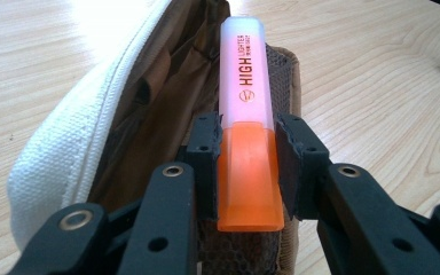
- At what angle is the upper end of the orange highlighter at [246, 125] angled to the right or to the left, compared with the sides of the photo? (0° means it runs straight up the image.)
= left by 2°
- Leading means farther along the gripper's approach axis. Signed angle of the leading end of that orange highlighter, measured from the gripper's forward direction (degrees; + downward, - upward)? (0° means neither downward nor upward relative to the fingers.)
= -42
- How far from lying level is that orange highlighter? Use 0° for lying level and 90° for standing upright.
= 8°
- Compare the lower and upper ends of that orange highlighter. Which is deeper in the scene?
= upper
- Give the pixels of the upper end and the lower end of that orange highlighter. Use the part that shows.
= [242, 16] and [250, 231]
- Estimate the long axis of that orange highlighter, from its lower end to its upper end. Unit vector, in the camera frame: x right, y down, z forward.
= x=0.02, y=-0.86, z=0.51
